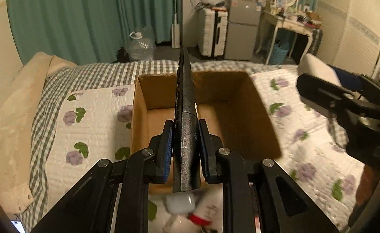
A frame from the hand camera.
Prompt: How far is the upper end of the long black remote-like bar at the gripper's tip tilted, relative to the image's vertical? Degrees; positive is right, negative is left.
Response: -2

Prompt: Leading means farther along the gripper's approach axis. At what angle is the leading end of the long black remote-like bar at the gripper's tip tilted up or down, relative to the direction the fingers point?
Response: 33 deg up

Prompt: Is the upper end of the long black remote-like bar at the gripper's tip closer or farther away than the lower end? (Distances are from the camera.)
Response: farther away

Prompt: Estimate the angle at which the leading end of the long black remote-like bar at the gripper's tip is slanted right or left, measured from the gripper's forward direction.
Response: 1 deg left

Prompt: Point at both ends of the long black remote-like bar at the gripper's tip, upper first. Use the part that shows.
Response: (184, 47) and (187, 192)

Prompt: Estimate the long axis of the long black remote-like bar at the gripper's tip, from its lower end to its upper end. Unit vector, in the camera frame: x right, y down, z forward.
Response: x=-0.04, y=-0.86, z=0.50

